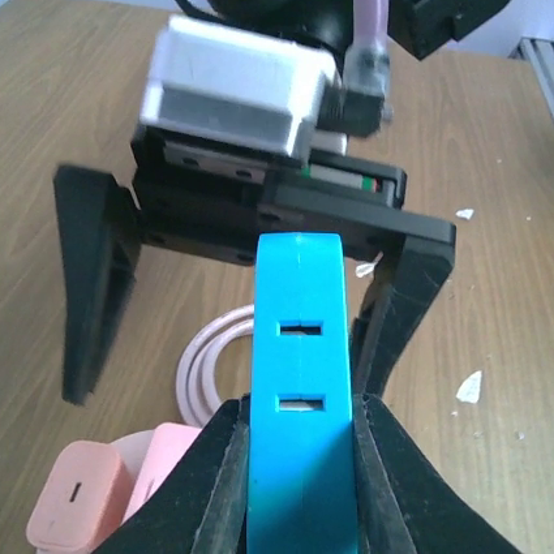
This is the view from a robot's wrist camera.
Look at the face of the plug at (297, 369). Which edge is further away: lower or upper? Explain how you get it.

Normal (right, down, forward): (-0.03, -0.46, -0.89)
Result: Upper.

